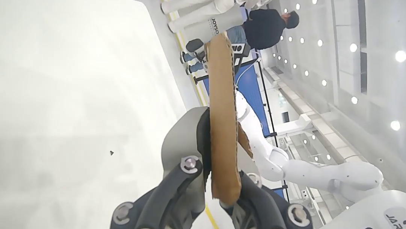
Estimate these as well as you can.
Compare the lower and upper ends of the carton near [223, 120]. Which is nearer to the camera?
Lower.
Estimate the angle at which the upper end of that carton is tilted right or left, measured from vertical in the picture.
Left by 2°.
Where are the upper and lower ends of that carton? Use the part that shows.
[219, 33] and [226, 205]
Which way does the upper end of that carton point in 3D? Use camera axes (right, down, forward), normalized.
[0.00, -0.94, 0.34]
